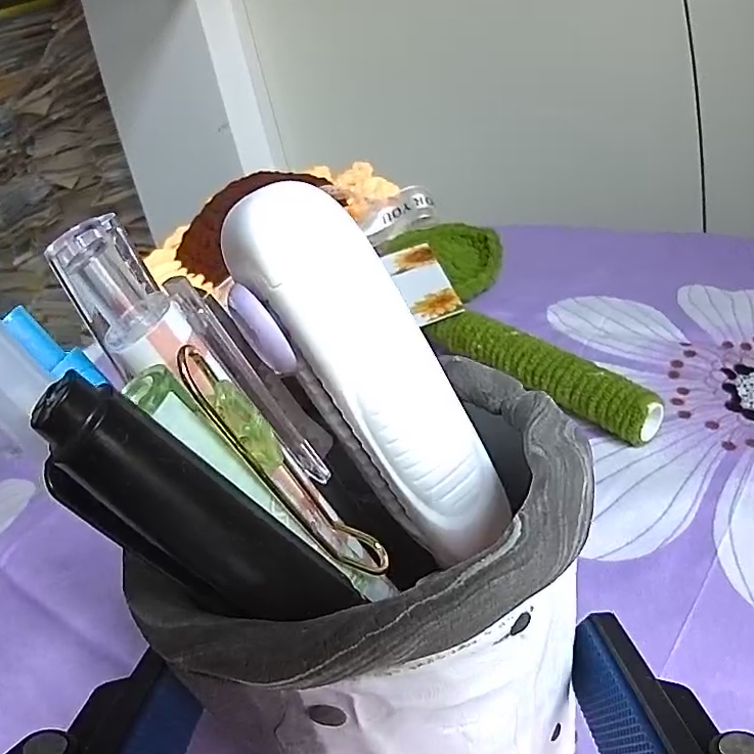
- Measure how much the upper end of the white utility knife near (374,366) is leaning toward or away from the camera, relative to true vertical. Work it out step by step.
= Ends: upper (259,188); lower (488,546)
Axis, lower to upper (right, down, forward): [-0.51, -0.80, -0.30]
Up: [-0.22, -0.85, -0.47]
Result: away from the camera by 10 degrees
